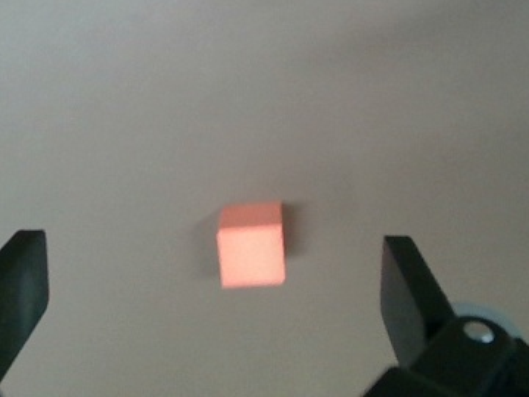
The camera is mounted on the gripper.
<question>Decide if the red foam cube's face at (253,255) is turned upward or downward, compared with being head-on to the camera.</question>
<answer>down</answer>
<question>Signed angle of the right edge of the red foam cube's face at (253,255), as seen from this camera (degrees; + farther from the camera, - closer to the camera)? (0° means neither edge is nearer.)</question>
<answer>-2</answer>
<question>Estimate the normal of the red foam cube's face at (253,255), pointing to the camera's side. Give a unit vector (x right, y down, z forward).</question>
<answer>x=-0.02, y=0.39, z=-0.92</answer>
